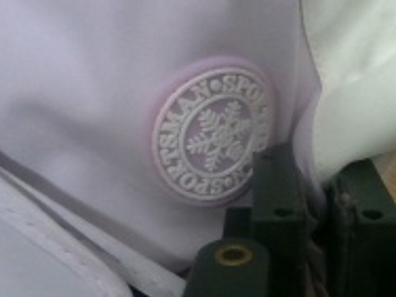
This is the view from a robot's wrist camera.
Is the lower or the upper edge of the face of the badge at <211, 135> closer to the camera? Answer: The upper edge
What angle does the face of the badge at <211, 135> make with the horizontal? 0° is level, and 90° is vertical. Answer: 63°
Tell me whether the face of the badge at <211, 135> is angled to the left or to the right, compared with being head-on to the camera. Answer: To the right
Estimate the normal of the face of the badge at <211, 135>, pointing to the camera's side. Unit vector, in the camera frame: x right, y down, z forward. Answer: [0.35, 0.46, -0.82]
